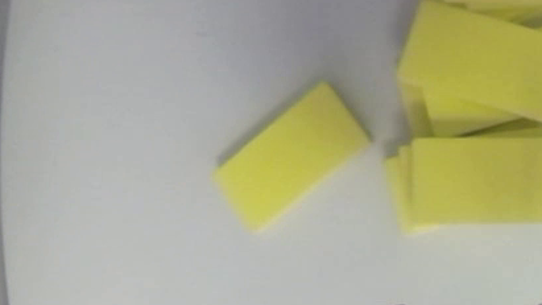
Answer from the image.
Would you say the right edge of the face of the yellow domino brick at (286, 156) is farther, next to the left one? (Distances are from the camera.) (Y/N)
N
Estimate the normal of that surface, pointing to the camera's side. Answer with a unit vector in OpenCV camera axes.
x=-0.34, y=-0.04, z=-0.94
